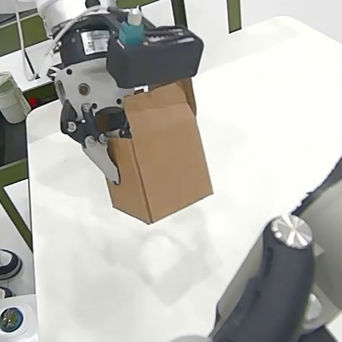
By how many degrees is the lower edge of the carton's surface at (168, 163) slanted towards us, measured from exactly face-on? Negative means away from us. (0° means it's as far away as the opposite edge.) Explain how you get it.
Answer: Normal (right, down, forward): x=0.56, y=0.12, z=-0.82
Result: -7
